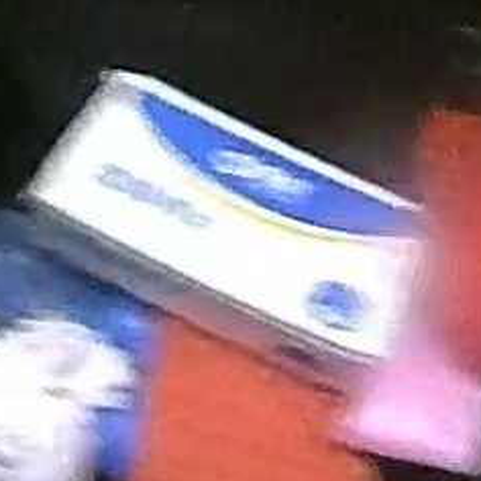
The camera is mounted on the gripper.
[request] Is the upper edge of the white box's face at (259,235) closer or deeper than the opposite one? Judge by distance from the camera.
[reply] deeper
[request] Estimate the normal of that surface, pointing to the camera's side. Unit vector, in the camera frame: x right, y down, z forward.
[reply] x=0.12, y=-0.40, z=-0.91
